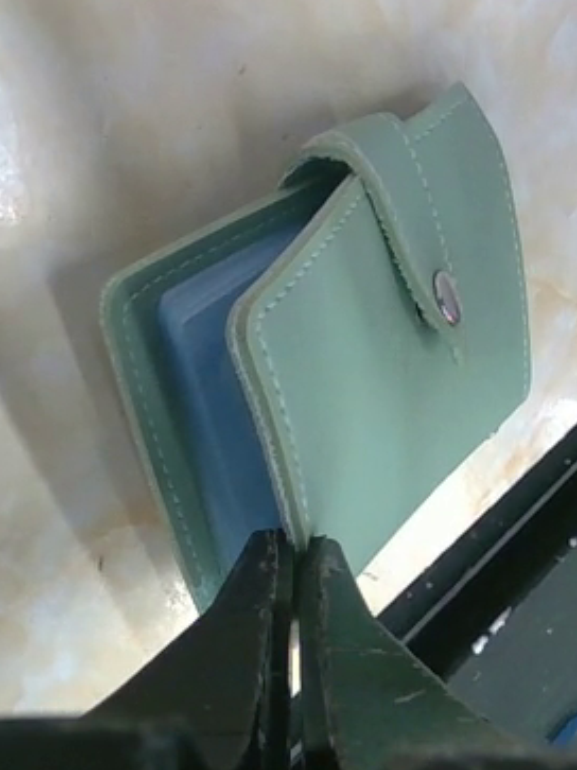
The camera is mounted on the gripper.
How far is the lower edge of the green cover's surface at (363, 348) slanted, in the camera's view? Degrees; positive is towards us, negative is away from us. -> -2
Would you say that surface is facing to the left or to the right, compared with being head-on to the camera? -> right
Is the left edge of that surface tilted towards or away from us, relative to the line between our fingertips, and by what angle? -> towards by 58°
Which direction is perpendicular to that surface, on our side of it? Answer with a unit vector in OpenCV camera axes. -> [0.84, 0.03, -0.54]
